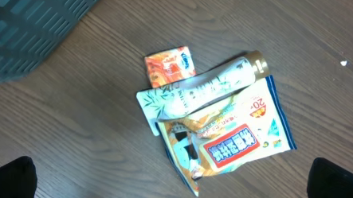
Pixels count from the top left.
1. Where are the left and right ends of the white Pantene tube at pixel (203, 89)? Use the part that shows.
(143, 113) and (266, 63)
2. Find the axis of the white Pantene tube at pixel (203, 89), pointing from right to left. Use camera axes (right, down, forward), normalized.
x=-0.92, y=0.38, z=0.05
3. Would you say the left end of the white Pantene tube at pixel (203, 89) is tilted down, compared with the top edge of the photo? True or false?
true
